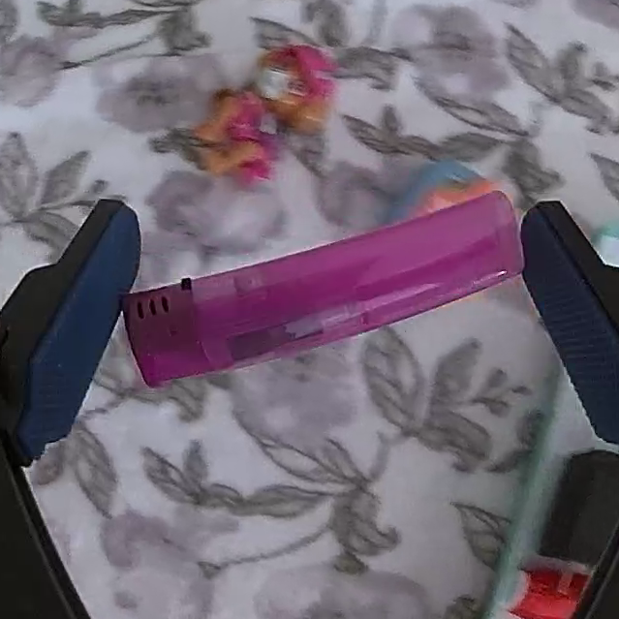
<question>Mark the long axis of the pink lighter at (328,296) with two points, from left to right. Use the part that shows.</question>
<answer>(129,344) and (521,230)</answer>
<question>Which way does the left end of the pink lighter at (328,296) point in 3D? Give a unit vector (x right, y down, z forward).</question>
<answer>x=-0.96, y=0.28, z=-0.08</answer>
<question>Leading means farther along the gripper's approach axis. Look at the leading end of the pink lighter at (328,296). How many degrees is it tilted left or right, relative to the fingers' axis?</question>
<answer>Right by 75°.</answer>
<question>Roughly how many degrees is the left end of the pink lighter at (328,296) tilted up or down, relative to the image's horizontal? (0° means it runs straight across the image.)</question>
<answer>Down by 16°.</answer>
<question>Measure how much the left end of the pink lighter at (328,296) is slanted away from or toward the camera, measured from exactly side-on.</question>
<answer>Toward by 7°.</answer>
